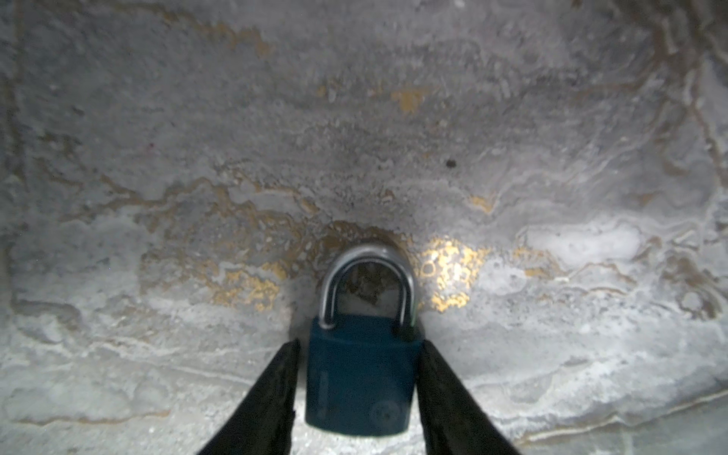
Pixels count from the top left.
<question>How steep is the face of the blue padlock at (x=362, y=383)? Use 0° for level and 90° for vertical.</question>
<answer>2 degrees.</answer>
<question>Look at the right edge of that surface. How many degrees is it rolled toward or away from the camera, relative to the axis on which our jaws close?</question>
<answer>Toward by 2 degrees.</answer>
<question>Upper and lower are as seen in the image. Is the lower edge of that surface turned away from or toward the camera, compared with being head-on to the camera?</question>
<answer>Away.</answer>
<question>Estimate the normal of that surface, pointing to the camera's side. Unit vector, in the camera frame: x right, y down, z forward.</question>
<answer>(0.00, 0.22, -0.97)</answer>
